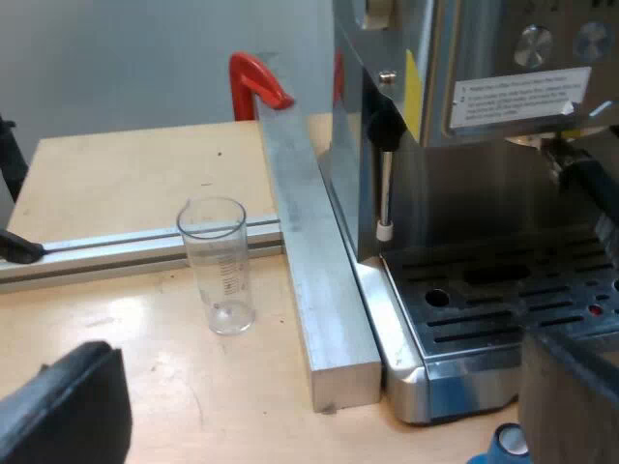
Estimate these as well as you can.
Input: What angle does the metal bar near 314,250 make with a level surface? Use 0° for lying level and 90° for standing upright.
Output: 1°
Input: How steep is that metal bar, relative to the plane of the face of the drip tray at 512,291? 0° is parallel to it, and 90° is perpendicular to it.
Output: 2°
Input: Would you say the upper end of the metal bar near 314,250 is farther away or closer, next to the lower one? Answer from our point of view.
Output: Farther away
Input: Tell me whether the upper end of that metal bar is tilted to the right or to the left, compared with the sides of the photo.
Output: To the left
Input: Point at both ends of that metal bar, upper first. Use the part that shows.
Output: 274,94 and 354,407
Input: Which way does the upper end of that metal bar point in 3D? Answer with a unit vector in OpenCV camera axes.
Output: [-0.16, -0.62, 0.77]
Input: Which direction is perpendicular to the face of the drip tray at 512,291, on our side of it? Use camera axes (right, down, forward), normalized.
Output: [-0.03, -0.75, -0.66]
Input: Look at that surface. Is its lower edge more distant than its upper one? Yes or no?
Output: No
